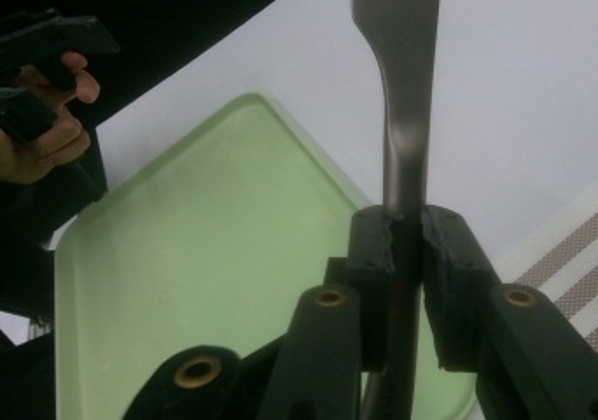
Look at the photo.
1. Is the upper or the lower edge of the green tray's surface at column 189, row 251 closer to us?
lower
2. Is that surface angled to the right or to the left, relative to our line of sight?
left
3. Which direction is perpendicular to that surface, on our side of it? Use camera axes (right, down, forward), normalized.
(-0.47, -0.50, -0.73)
